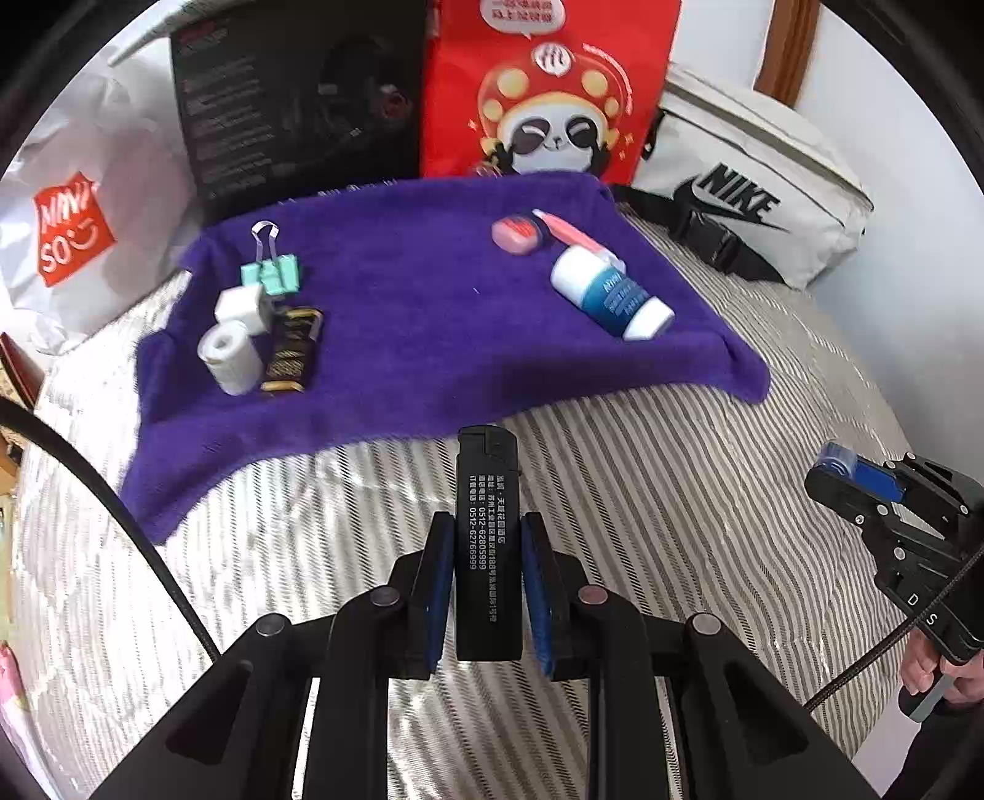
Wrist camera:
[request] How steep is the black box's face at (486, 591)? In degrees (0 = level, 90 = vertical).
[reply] 7°
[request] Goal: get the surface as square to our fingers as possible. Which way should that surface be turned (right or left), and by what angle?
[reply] Turn it right by 2°
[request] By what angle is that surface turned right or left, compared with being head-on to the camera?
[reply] 0°
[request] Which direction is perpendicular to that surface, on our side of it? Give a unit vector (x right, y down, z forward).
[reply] [0.01, -0.53, -0.85]
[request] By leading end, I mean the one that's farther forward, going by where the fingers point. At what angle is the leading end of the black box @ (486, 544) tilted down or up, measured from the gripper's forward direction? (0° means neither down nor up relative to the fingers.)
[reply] Up by 45°
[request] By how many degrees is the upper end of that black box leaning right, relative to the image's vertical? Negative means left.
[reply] 0
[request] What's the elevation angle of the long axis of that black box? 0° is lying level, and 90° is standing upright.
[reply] 1°
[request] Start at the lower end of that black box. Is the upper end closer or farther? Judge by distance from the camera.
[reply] Farther
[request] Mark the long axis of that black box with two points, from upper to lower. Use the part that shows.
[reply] (487, 426) and (485, 660)
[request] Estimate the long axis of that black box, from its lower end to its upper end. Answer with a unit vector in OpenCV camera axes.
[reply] [0.00, -0.83, 0.56]
